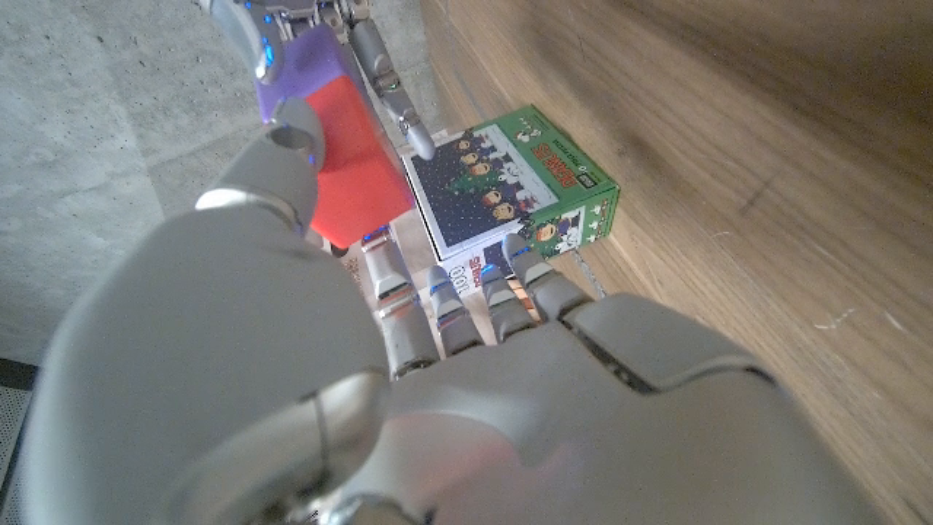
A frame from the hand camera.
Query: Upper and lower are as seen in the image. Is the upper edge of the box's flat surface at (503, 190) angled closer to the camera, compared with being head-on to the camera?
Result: no
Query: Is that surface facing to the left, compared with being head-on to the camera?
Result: yes
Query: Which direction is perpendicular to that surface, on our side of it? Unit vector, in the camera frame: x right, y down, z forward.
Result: [-0.18, -0.63, -0.75]
